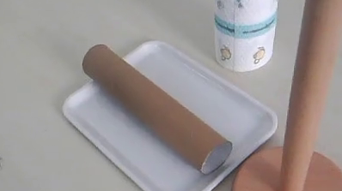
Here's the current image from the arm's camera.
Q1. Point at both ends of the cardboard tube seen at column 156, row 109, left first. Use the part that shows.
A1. column 88, row 51 and column 221, row 165

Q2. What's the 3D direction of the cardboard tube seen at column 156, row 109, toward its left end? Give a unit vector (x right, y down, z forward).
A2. x=-0.65, y=-0.52, z=0.55

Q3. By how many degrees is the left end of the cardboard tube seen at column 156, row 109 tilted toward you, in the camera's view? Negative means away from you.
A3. -35

